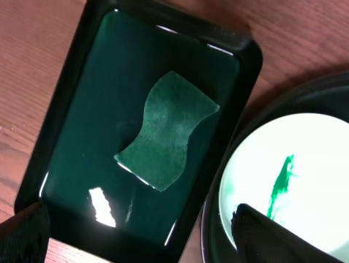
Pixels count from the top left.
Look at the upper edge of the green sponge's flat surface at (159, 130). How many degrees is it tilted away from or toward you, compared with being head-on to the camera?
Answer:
Toward by 6 degrees.
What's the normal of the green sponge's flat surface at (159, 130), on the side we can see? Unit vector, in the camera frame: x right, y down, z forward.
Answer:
[0.05, 0.11, -0.99]
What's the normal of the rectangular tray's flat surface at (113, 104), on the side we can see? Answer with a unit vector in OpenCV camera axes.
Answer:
[0.12, 0.06, -0.99]
